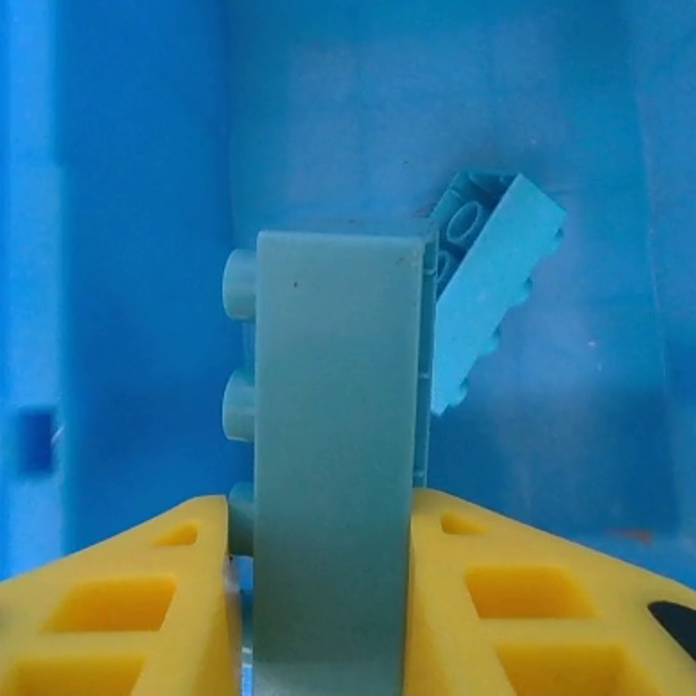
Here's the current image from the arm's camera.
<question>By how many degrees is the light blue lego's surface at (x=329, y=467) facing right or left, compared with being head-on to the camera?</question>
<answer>Left by 5 degrees</answer>
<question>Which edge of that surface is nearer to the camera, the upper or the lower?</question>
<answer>The upper edge</answer>
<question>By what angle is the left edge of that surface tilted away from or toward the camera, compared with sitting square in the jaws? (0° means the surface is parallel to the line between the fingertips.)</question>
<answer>Away from the camera by 6 degrees</answer>
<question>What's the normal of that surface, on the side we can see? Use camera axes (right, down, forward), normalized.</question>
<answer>(-0.06, 0.20, -0.98)</answer>
